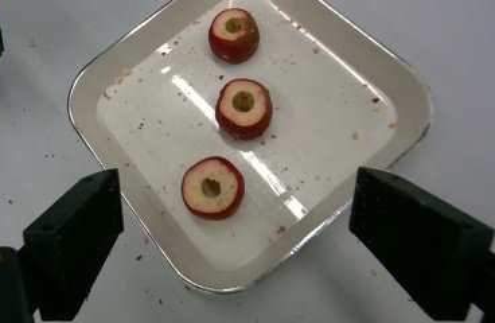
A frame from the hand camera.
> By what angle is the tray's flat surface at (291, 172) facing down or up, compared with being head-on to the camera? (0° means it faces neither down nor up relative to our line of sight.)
Up by 14 degrees.
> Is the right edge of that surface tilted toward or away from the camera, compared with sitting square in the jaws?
Toward the camera.
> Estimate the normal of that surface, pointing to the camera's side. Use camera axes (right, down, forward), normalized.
(-0.02, -0.28, -0.96)
